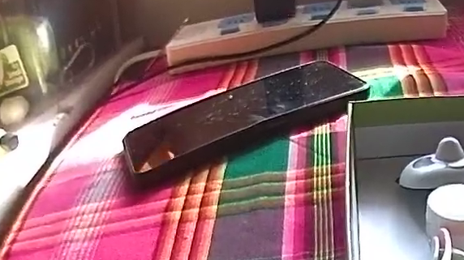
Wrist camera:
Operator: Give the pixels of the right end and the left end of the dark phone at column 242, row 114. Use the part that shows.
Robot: column 363, row 74 and column 126, row 165
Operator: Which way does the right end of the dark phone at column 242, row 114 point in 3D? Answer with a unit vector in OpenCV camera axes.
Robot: x=0.92, y=-0.33, z=0.19
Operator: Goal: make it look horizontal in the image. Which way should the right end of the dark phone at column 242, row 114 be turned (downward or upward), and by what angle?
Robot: turn it downward by 21°
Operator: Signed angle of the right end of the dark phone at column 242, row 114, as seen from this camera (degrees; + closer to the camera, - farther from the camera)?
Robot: -13
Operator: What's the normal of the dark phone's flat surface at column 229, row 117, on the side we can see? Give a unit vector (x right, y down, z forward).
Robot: x=-0.23, y=-0.87, z=-0.43
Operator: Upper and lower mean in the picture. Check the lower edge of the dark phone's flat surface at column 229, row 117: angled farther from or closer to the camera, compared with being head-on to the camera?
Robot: closer to the camera
